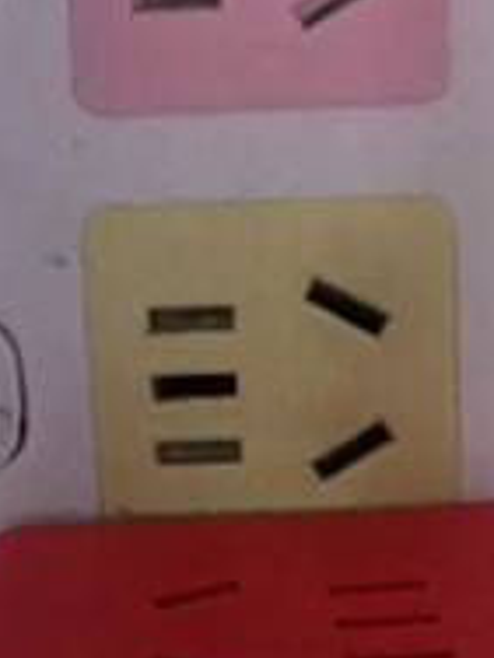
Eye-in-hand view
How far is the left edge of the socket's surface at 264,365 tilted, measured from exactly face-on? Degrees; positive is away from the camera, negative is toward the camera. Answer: 1
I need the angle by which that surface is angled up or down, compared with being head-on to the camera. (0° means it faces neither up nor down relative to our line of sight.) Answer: Down by 13°.
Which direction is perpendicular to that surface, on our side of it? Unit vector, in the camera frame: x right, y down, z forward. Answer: [-0.03, 0.20, -0.98]
